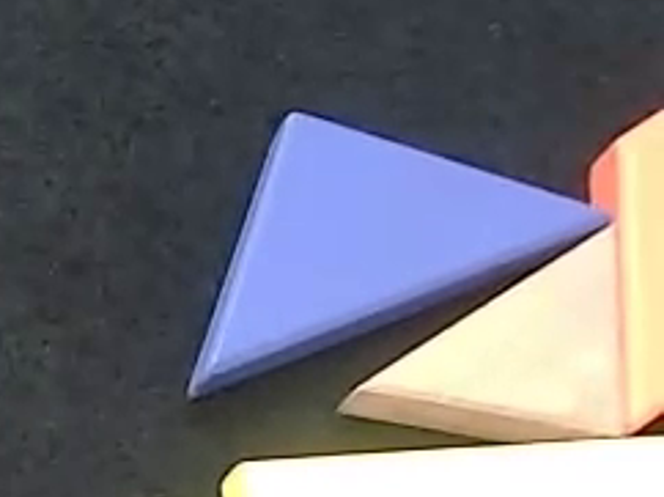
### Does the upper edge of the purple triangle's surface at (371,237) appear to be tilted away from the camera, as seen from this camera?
yes

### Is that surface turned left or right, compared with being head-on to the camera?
right

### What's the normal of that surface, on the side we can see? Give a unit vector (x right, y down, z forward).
x=0.39, y=-0.46, z=-0.80

